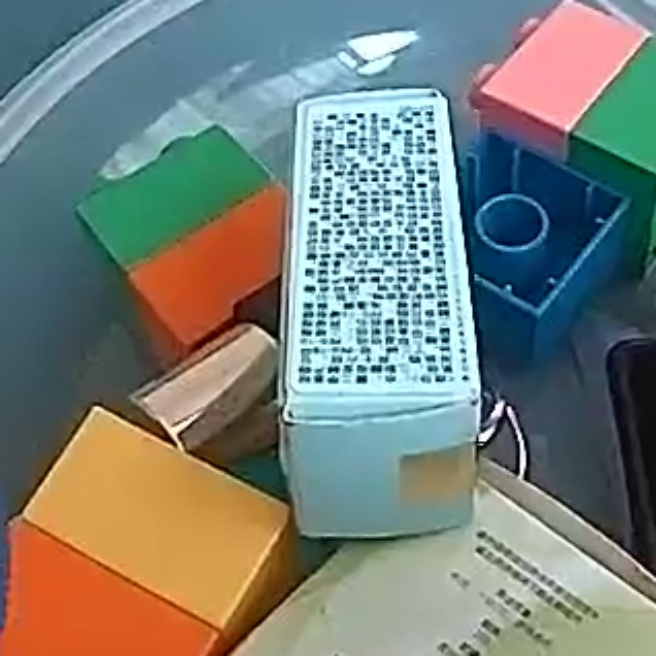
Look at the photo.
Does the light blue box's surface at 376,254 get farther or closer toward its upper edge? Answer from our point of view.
farther
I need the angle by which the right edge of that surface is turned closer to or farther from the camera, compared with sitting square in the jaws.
2 deg closer to the camera
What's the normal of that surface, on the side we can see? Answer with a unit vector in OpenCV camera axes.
x=-0.04, y=-0.70, z=-0.71
